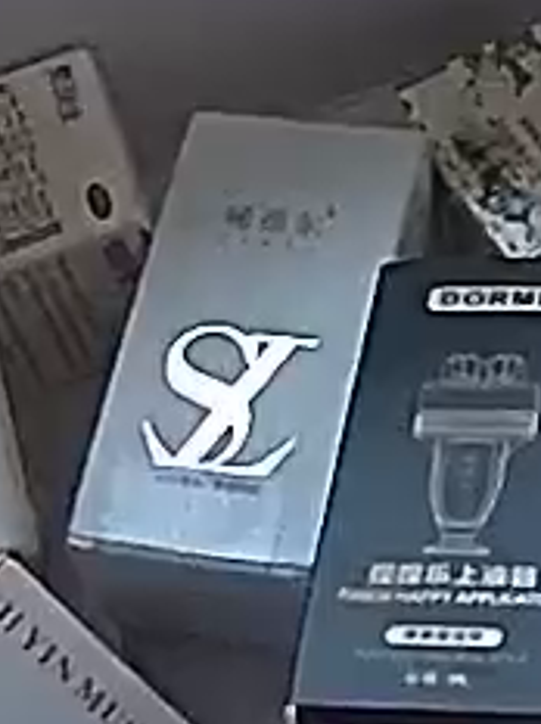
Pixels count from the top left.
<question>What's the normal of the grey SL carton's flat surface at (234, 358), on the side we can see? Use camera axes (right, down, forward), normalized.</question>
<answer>(-0.18, -0.51, -0.85)</answer>
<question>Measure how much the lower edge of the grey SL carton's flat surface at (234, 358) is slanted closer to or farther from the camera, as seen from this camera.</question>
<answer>31° closer to the camera</answer>
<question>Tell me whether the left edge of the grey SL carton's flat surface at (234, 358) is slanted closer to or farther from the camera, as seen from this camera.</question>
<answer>farther from the camera</answer>
